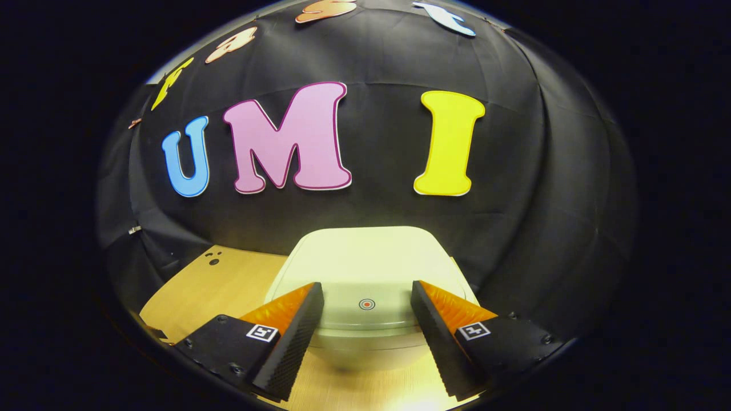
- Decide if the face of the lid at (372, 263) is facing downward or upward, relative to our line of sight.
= Up.
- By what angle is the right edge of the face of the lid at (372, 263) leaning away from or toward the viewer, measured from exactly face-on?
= 2° toward.
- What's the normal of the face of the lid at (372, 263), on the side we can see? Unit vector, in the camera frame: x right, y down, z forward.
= x=-0.04, y=-0.94, z=-0.33
